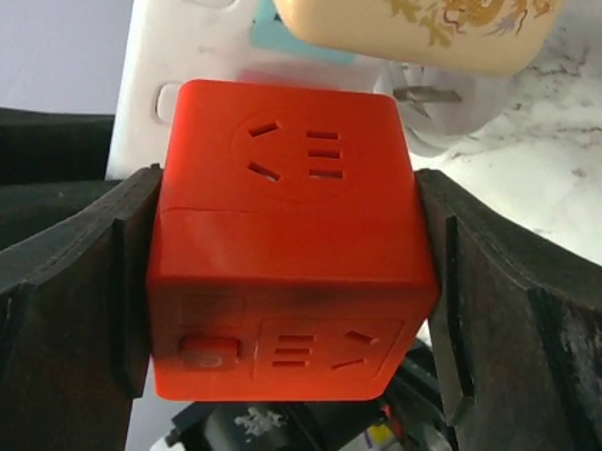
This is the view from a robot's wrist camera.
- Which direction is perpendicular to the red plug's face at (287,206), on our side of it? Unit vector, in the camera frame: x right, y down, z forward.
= [0.11, -0.59, -0.80]
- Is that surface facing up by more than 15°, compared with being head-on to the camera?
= Yes.
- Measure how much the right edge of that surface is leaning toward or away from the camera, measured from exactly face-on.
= Away by 7°.
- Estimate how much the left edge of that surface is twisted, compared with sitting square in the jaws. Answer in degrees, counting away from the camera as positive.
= -8
